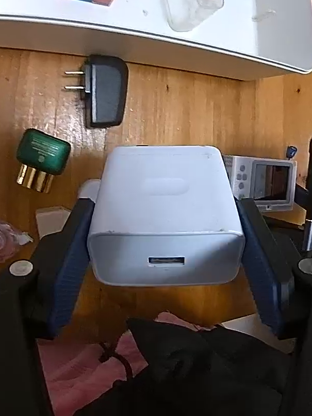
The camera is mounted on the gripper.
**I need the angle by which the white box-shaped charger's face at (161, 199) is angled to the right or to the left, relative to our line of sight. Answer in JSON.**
{"direction": "none", "degrees": 0}

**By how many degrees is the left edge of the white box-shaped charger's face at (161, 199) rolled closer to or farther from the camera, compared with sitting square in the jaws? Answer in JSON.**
{"direction": "farther", "degrees": 1}

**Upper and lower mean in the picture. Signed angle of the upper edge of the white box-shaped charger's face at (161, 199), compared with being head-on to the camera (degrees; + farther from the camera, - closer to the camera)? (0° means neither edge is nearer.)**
44

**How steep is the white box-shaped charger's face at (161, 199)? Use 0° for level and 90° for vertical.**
57 degrees

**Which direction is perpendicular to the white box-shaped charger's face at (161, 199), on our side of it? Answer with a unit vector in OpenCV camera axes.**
x=-0.02, y=-0.68, z=-0.74

